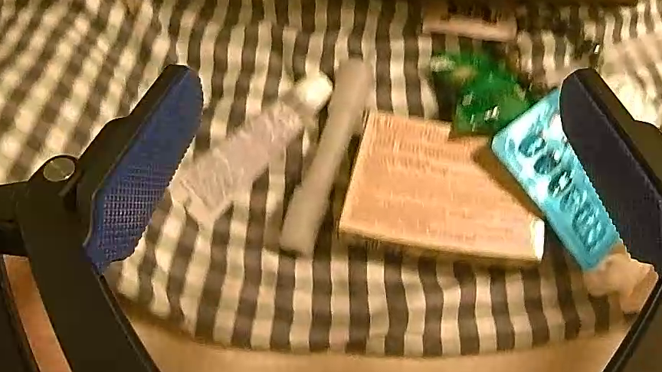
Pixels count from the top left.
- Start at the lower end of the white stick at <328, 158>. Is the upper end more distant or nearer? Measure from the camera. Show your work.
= Ends: upper <366, 62>; lower <289, 251>
Axis, lower to upper (right, down, forward): (0.34, -0.89, 0.32)
Result: more distant
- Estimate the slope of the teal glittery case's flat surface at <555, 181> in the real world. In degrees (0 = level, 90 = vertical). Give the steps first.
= Normal (right, down, forward): (0.03, -0.17, -0.99)
Up: (0.00, -0.29, -0.96)
Result: 8°
